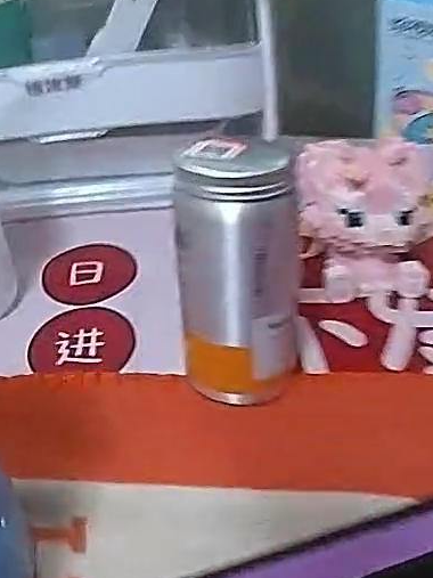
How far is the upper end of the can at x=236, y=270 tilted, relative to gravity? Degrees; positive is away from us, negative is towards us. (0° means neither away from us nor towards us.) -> 8
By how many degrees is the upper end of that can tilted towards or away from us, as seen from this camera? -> Towards us by 27 degrees.
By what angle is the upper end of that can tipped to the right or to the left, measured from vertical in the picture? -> To the left by 2 degrees.
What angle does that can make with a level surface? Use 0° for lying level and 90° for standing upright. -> 82 degrees.
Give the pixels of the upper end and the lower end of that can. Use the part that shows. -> x=229, y=136 and x=238, y=405
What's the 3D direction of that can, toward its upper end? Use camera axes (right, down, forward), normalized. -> [-0.02, -0.89, -0.46]
